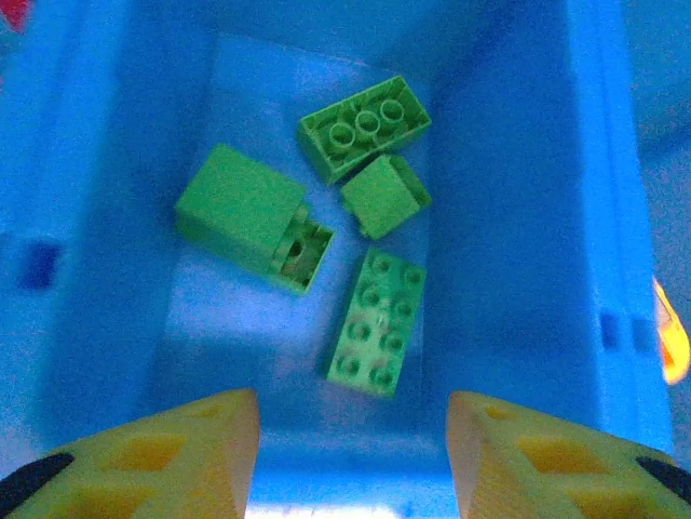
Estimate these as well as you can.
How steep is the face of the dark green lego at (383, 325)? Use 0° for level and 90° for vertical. 2°
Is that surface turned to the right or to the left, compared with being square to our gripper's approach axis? to the right
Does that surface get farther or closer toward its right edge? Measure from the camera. farther
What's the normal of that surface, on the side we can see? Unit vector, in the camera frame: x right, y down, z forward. [0.27, -0.23, -0.94]
